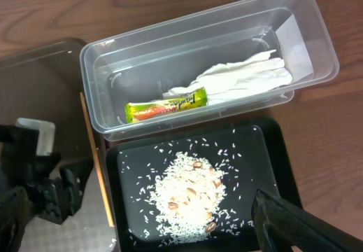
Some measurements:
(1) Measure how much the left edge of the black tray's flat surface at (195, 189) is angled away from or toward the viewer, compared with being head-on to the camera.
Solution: 6 deg toward
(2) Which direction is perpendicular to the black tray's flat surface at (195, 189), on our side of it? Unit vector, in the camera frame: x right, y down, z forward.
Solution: x=0.05, y=-0.15, z=-0.99
